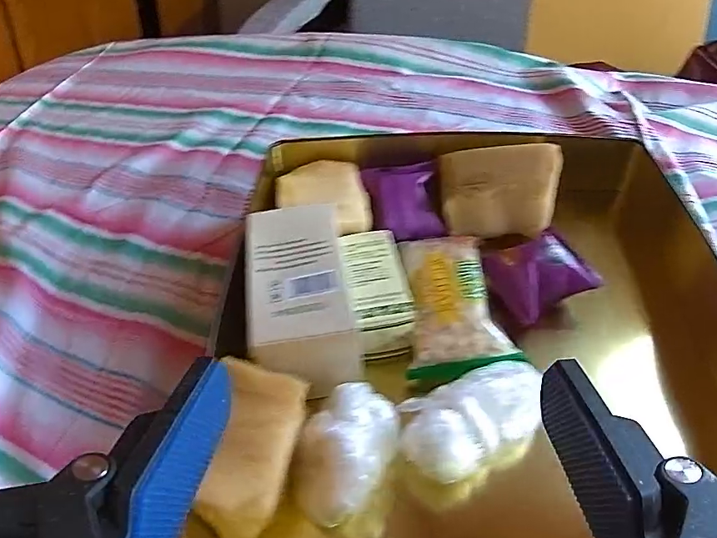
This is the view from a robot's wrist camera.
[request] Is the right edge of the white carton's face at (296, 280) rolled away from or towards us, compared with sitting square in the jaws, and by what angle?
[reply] 2° towards
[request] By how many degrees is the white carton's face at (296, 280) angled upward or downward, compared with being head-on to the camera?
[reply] 44° up
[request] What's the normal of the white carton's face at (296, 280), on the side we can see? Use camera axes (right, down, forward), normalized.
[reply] (-0.06, -0.70, -0.71)
